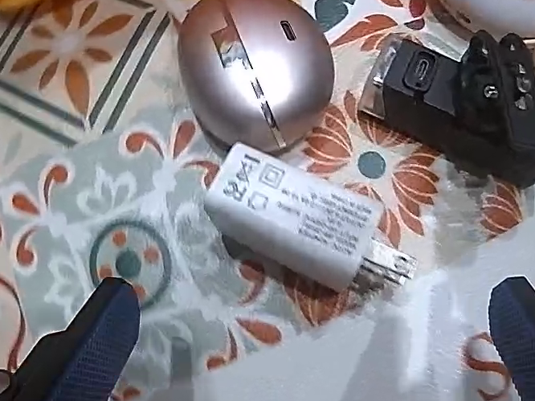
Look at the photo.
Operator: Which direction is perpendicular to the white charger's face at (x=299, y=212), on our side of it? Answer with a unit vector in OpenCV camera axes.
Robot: (-0.07, -0.31, -0.95)
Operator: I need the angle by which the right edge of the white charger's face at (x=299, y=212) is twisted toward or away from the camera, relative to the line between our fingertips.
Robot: 0 degrees
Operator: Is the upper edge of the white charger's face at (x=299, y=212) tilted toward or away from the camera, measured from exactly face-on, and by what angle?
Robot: away by 17 degrees
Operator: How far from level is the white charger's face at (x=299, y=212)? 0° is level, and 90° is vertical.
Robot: 2 degrees
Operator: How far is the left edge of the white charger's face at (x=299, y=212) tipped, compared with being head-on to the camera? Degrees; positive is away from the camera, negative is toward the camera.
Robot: 1
